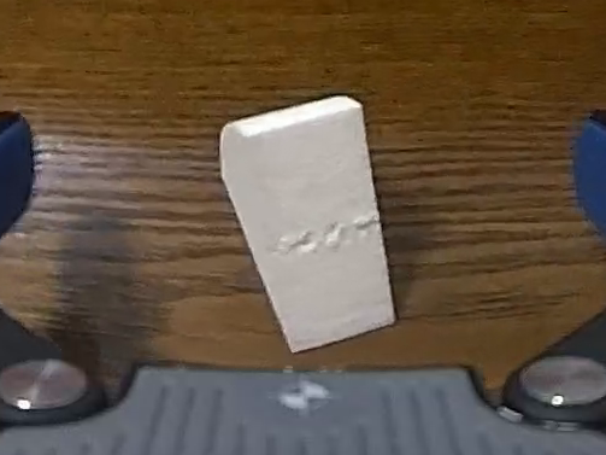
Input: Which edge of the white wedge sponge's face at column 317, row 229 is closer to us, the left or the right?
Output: the left edge
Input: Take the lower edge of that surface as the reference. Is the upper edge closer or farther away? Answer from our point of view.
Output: closer
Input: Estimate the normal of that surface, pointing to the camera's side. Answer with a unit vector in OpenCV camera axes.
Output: x=0.22, y=0.38, z=-0.90
